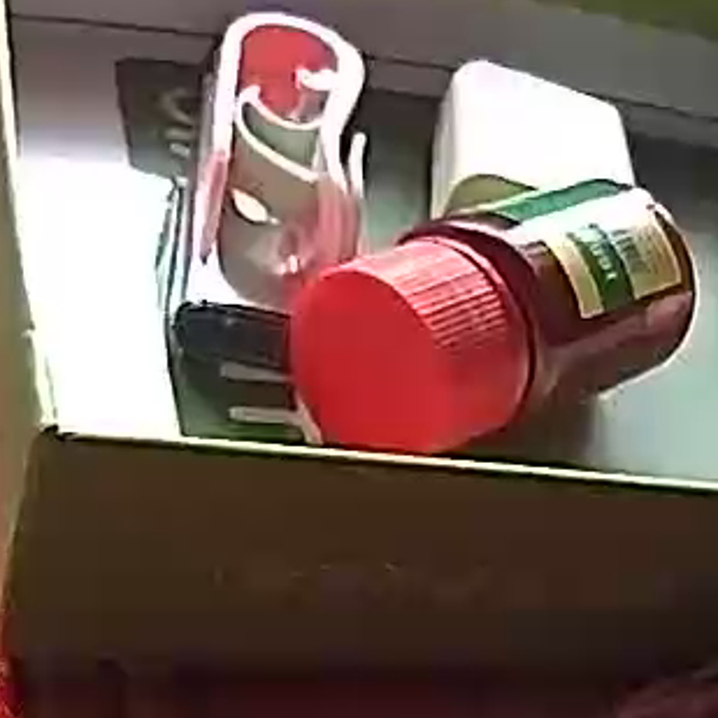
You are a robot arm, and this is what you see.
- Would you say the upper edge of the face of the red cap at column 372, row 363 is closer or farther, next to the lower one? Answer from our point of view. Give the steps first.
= Normal (right, down, forward): (-0.58, 0.18, -0.79)
Result: Closer
